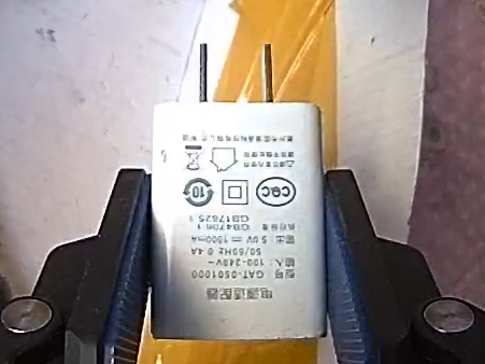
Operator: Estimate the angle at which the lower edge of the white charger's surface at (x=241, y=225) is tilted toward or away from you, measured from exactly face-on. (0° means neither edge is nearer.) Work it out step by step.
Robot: Normal (right, down, forward): x=0.09, y=-0.14, z=-0.99
Result: 4° toward
